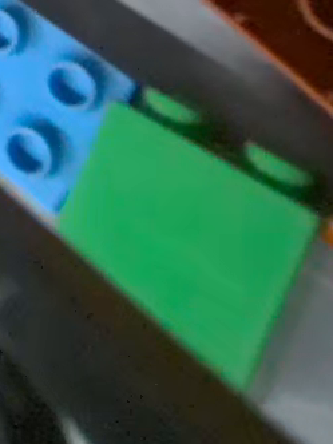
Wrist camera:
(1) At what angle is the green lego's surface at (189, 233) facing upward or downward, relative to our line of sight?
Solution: 4° downward
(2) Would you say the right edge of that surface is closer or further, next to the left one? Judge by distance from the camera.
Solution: Closer
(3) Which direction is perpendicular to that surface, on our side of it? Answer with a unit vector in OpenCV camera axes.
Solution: x=-0.22, y=0.06, z=-0.97
